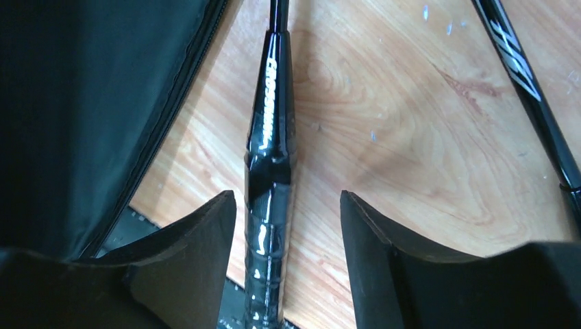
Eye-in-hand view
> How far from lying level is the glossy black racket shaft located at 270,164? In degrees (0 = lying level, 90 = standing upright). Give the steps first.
Ends: upper 279,0; lower 261,328
Axis, lower to upper (right, down, forward): x=0.08, y=-0.89, z=-0.45
Up: x=-0.26, y=0.50, z=-0.83
Result: 5 deg
